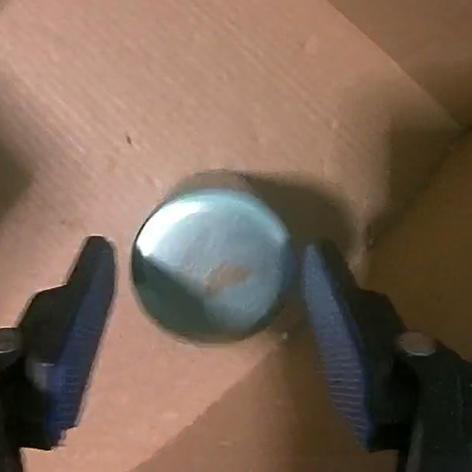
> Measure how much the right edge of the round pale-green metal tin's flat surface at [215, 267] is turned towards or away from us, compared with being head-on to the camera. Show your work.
Normal (right, down, forward): x=0.05, y=0.15, z=-0.99
Result: 1 degree away.
